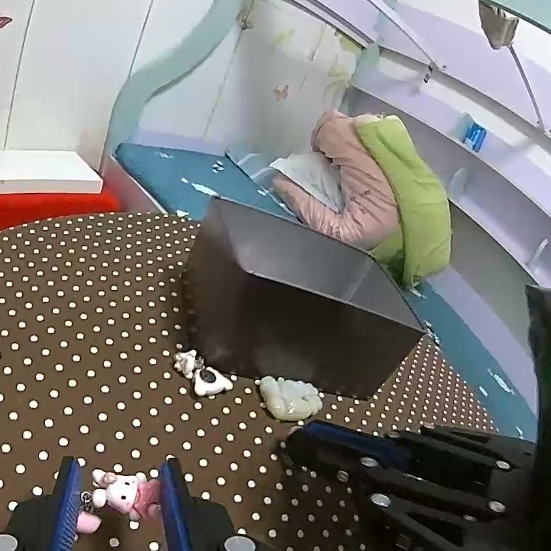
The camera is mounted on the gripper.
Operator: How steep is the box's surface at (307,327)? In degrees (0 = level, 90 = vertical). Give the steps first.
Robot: Normal (right, down, forward): (0.27, 0.55, -0.79)
Up: (0.44, -0.80, -0.41)
Result: 90 deg.
